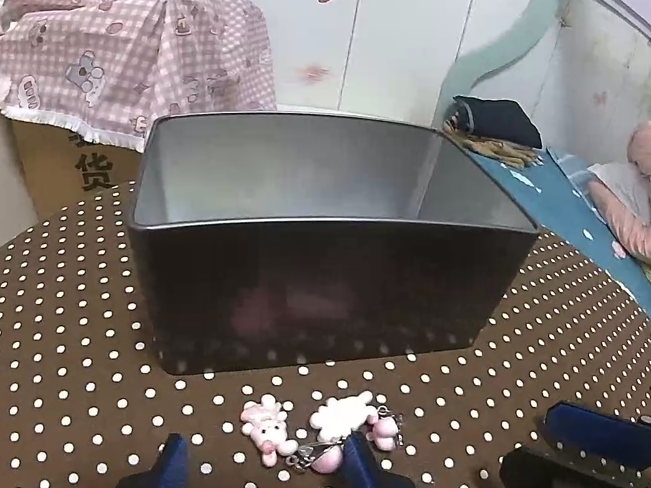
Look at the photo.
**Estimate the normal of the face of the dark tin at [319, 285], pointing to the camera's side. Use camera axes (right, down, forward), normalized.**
(0.24, 0.61, -0.75)

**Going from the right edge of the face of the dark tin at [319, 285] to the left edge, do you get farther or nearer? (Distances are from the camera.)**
Nearer

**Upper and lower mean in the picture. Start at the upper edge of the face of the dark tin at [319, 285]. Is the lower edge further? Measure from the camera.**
Yep

